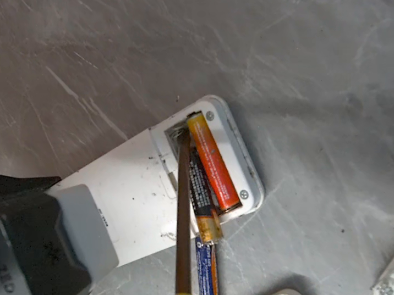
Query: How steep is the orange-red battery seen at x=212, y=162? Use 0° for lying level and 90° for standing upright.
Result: 2°
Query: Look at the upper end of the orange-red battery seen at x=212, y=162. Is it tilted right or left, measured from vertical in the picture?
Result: left
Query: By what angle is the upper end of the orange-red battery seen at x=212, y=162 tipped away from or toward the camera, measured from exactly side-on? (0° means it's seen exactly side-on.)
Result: 5° away from the camera
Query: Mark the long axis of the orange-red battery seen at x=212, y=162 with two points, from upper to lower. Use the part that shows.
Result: x=192, y=115 and x=232, y=208
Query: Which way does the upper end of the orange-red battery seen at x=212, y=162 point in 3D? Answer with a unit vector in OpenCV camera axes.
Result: (-0.41, -0.90, 0.13)
